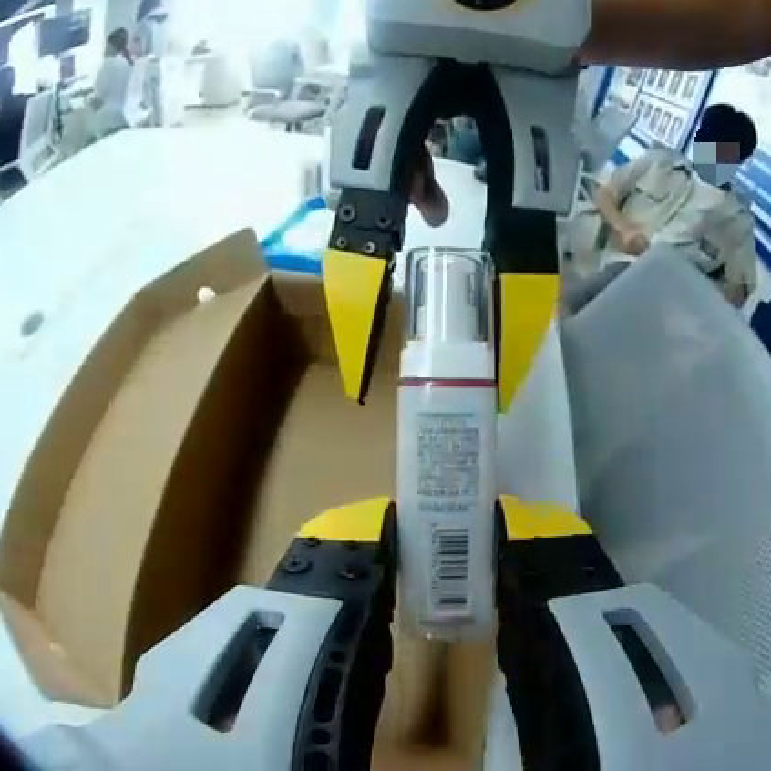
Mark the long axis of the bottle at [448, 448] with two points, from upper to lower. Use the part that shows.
[453, 250] and [442, 642]

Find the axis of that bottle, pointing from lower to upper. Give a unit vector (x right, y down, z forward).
x=0.06, y=-0.99, z=0.14

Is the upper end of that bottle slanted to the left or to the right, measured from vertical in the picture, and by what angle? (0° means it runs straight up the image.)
right by 2°

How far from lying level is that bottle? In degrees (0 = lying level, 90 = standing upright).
30°

